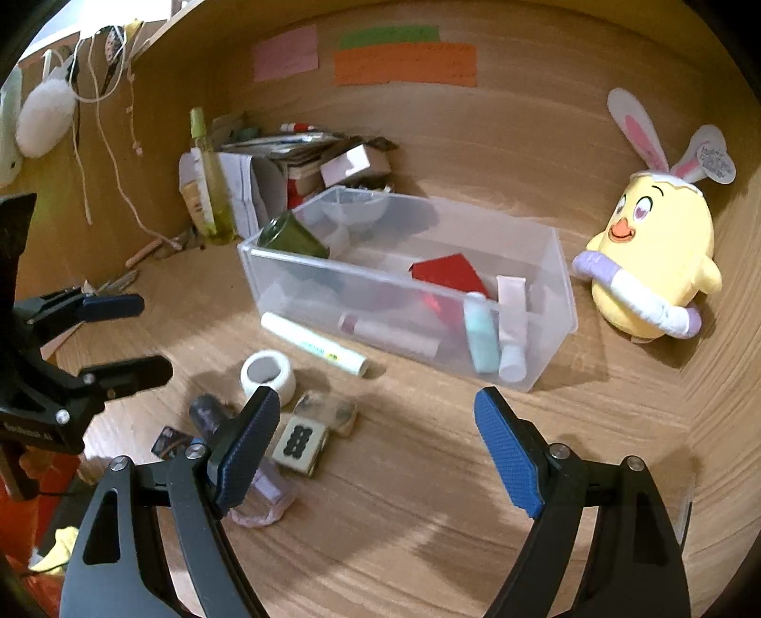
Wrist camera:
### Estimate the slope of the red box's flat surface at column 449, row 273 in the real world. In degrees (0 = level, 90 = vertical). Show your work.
Normal (right, down, forward): x=-0.04, y=-0.59, z=-0.81
Up: x=-0.01, y=-0.76, z=-0.64
Result: 14 degrees

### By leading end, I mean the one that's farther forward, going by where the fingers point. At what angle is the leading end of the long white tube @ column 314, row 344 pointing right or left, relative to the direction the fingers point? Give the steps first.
Ends: left column 261, row 317; right column 367, row 369
Axis, right to left (right, down, forward): x=-0.86, y=-0.31, z=0.40
Fingers: x=-0.02, y=-0.23, z=0.97
Result: 61 degrees left

